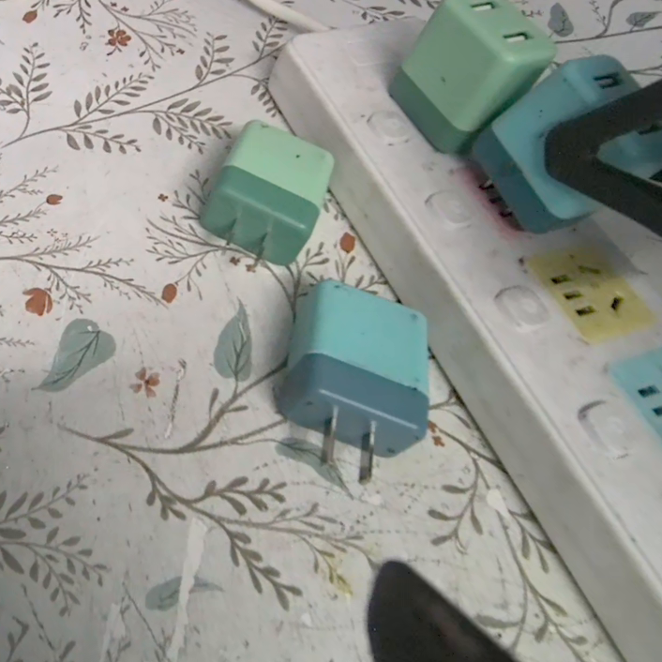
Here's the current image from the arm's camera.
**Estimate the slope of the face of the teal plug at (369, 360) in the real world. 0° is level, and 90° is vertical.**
2°

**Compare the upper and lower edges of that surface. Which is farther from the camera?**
the upper edge

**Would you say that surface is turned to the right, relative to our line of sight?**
yes

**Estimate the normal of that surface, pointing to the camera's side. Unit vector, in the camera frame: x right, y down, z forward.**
(0.39, -0.49, -0.78)

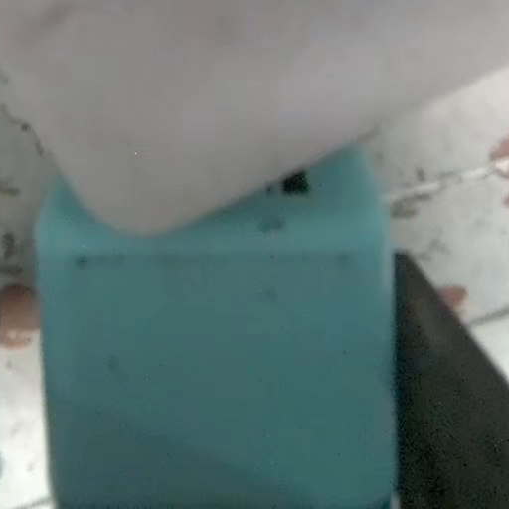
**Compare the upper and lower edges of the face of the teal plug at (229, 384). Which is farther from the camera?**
the lower edge

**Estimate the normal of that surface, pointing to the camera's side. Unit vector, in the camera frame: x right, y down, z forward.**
(0.09, 0.54, -0.84)

